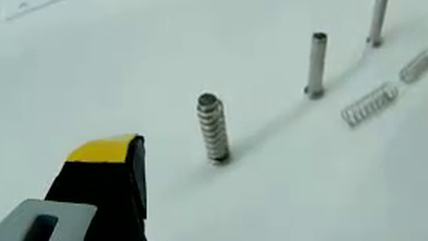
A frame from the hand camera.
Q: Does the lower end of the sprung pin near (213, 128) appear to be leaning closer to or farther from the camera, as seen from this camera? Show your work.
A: Ends: lower (220, 164); upper (207, 92)
Axis, upper to lower (right, down, forward): (0.10, 0.67, 0.74)
Result: farther
